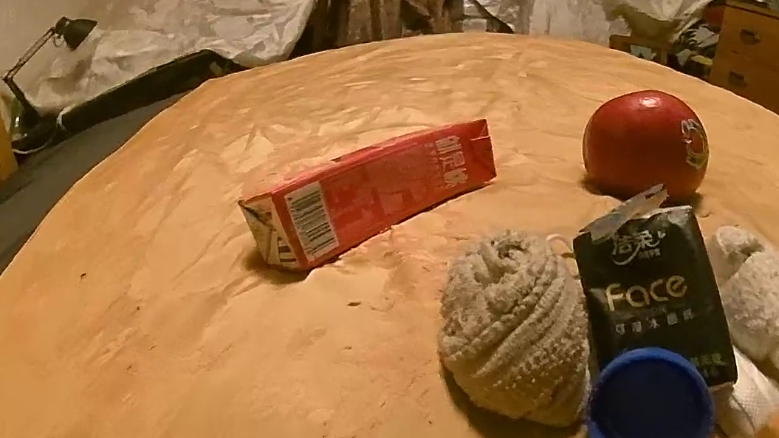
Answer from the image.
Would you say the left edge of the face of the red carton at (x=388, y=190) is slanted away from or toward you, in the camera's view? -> toward me
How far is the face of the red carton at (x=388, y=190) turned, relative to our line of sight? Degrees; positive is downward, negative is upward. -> -4
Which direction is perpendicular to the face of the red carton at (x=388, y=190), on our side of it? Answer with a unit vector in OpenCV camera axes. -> x=0.53, y=-0.01, z=-0.85
